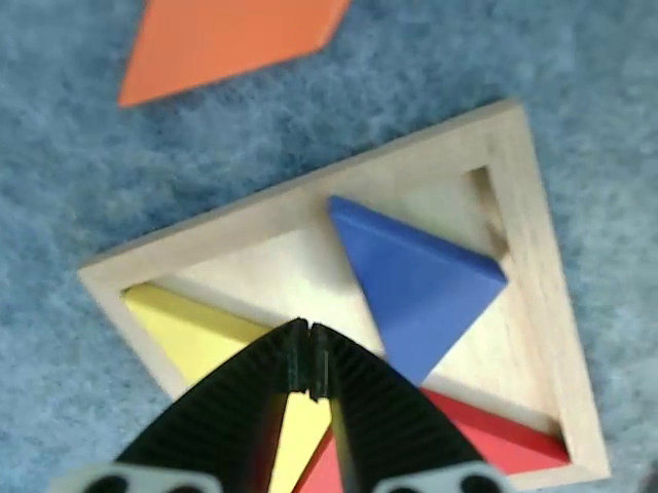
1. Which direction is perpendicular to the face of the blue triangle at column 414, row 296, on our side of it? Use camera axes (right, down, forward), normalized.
[-0.12, 0.50, -0.86]
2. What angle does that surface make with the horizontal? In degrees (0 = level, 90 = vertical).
2°
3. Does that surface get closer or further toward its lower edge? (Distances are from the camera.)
further
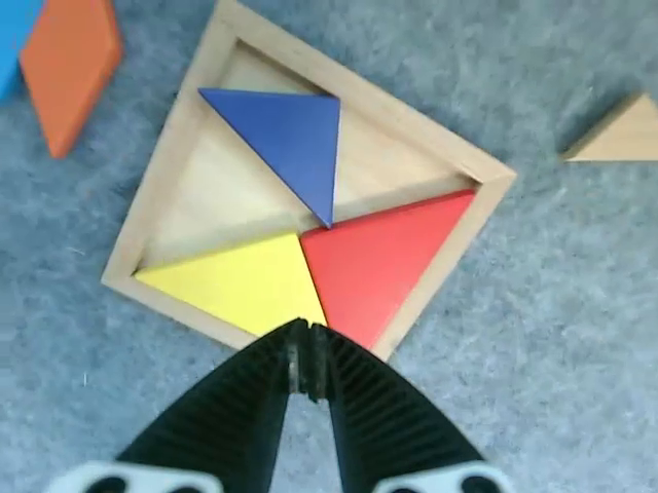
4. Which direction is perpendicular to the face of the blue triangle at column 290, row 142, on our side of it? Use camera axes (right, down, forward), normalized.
[-0.03, 0.33, -0.94]
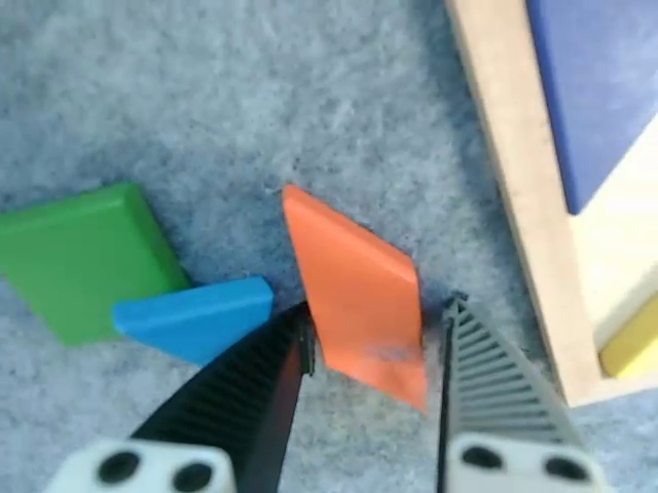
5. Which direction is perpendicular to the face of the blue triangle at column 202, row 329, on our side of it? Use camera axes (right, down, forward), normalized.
[0.38, 0.51, -0.77]
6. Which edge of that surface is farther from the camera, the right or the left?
right
